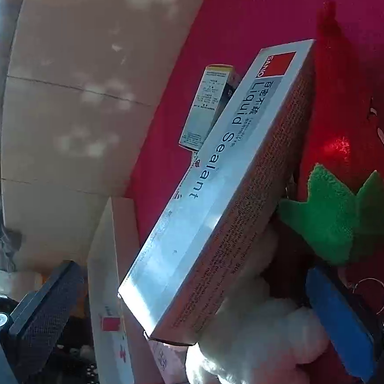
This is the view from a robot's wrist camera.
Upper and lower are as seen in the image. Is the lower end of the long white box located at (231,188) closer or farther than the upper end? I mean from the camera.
Closer
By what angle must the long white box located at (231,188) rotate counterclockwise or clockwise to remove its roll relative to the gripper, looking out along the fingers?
Turn it counterclockwise by 30 degrees
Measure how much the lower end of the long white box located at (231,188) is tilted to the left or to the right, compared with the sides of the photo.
To the left by 27 degrees
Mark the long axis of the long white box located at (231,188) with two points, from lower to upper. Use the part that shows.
(150,337) and (303,36)
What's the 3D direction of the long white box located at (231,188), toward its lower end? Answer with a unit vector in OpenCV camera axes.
x=-0.47, y=0.88, z=-0.10
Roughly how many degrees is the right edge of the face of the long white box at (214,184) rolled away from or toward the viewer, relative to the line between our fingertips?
Toward the viewer by 45 degrees
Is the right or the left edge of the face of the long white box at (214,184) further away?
The left edge
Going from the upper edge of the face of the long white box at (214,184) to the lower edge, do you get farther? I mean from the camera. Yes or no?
No
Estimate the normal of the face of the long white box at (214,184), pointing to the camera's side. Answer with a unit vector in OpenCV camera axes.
x=-0.70, y=-0.47, z=-0.54
